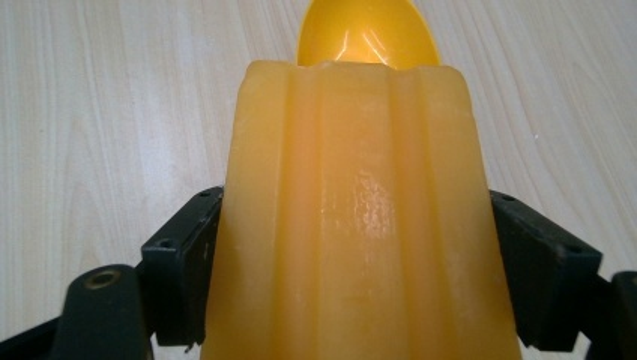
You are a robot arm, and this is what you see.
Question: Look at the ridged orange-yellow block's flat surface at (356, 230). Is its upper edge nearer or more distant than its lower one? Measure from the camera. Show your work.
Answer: Normal (right, down, forward): x=0.00, y=-0.30, z=-0.95
Result: More distant

